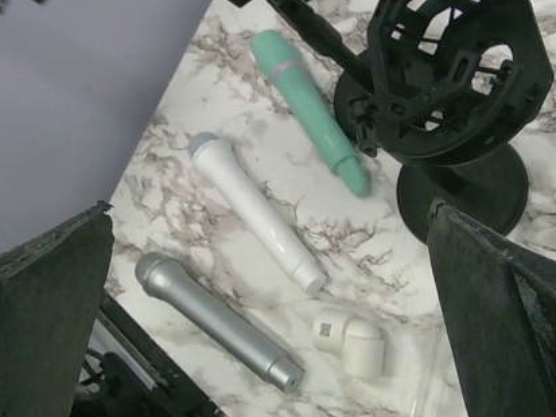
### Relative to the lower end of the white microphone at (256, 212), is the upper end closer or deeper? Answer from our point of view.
Deeper

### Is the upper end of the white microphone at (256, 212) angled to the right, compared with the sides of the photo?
No

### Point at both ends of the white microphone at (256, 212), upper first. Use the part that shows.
(195, 135) and (319, 289)

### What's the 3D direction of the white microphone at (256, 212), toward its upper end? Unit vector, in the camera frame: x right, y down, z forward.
[-0.55, -0.65, 0.52]

